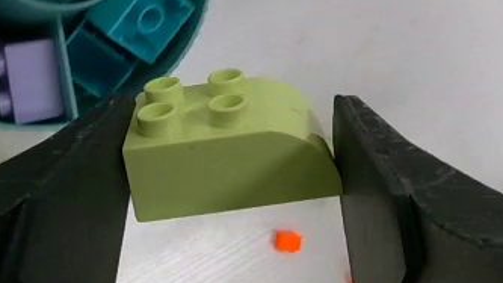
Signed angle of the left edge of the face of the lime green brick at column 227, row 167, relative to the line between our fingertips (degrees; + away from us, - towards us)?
-3
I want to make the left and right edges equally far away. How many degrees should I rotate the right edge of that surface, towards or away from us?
turn it 1° towards us
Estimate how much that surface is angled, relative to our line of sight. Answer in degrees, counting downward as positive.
31
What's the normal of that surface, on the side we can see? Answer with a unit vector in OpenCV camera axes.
(0.05, 0.48, -0.87)
